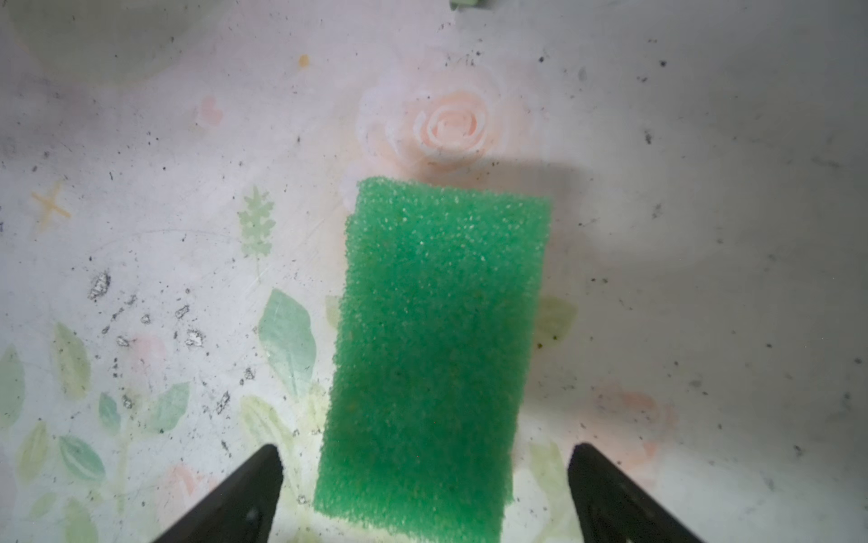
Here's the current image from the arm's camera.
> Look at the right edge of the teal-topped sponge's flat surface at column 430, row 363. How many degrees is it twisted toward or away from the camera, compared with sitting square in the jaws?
10 degrees toward
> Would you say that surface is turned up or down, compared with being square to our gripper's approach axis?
Up
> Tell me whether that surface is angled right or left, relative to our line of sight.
Left
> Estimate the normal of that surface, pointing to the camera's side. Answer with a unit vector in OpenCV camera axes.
x=-0.15, y=-0.07, z=-0.99
